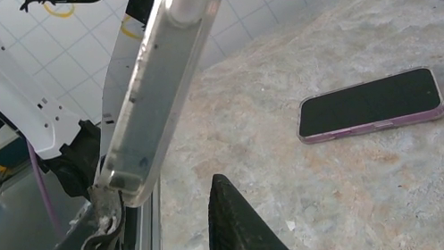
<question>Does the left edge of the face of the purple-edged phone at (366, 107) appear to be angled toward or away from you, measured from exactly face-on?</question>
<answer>away from me</answer>
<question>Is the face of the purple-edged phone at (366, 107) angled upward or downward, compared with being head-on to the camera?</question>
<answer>upward</answer>
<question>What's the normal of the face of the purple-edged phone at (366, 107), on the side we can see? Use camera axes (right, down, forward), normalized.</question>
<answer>[-0.52, -0.67, -0.53]</answer>
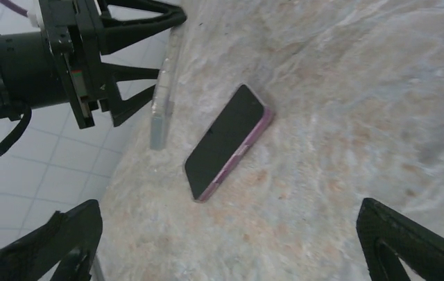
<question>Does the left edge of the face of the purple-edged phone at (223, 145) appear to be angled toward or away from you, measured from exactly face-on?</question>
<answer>away from me</answer>
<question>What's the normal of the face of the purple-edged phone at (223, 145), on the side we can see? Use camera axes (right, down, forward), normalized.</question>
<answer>[-0.76, -0.28, -0.59]</answer>
